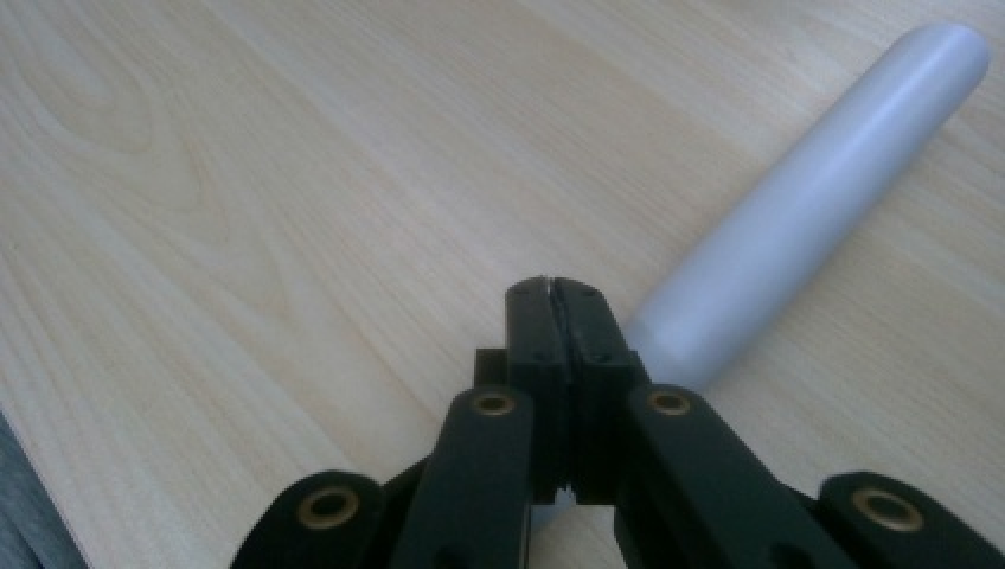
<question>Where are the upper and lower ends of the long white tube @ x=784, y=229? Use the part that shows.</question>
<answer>x=967, y=28 and x=651, y=377</answer>
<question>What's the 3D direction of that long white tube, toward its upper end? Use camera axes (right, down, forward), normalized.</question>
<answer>[0.71, -0.68, 0.20]</answer>
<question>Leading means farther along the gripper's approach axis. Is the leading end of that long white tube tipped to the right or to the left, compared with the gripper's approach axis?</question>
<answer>right</answer>
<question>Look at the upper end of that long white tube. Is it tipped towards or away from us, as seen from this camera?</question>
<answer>away</answer>
